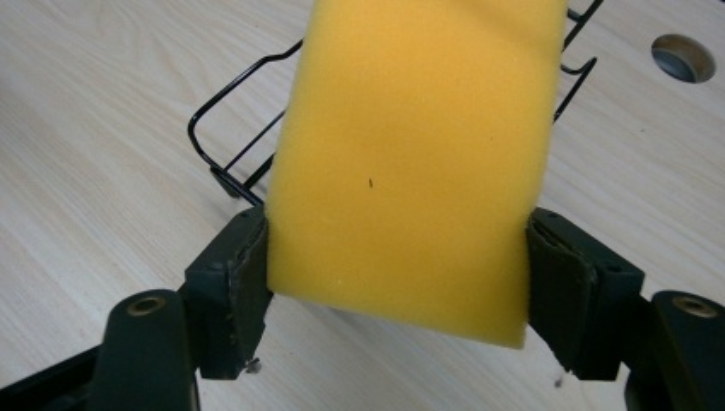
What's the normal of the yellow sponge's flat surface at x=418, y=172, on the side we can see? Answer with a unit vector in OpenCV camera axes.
[-0.02, -0.06, -1.00]
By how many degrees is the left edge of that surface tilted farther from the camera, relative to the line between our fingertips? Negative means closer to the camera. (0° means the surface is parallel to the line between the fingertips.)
2
